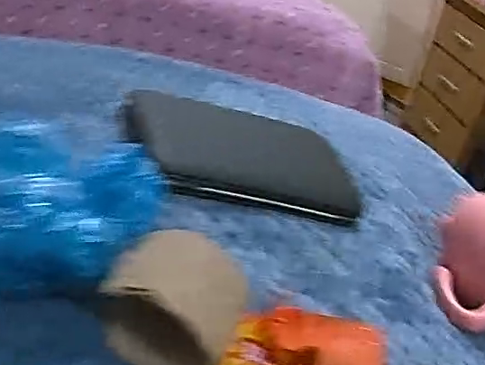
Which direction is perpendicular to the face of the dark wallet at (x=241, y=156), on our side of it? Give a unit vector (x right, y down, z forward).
(0.43, -0.72, -0.55)
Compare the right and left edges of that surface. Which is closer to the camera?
left
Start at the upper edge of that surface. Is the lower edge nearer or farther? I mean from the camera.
nearer
